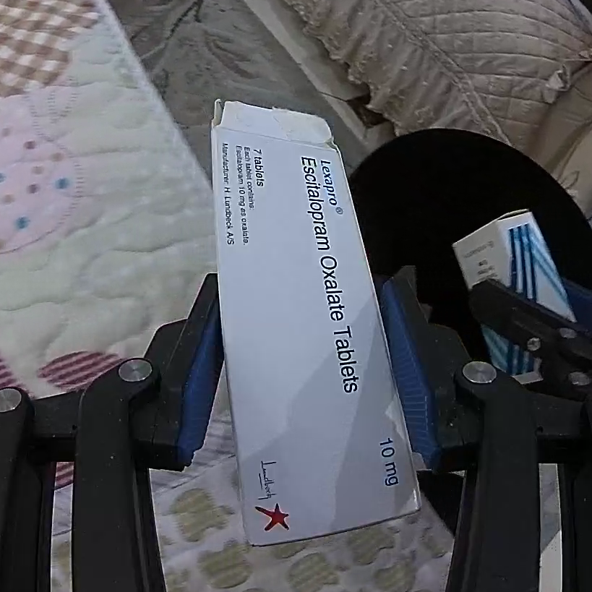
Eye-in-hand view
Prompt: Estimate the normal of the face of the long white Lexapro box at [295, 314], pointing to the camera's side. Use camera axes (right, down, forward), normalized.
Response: [0.30, -0.27, -0.91]

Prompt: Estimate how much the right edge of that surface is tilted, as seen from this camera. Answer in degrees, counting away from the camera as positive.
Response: 18

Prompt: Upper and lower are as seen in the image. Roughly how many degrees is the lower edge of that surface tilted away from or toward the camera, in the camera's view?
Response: 14° toward

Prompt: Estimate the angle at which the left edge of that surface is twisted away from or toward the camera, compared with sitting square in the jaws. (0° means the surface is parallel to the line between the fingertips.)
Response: 18° toward

